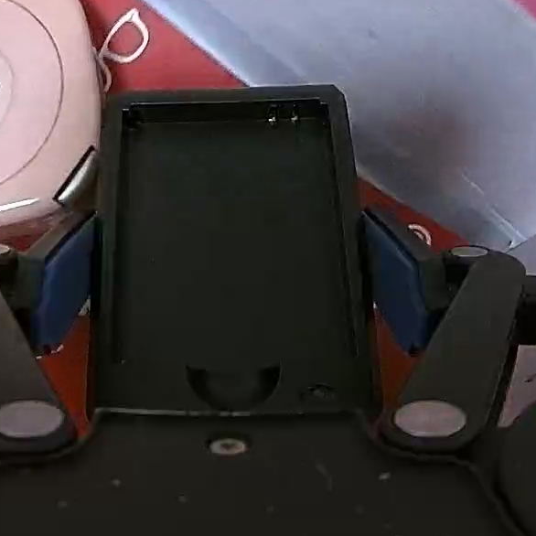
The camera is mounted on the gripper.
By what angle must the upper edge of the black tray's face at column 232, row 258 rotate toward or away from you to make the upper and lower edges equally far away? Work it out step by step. Normal (right, down, forward): x=0.03, y=-0.42, z=-0.91
Result: turn it 26 deg toward me
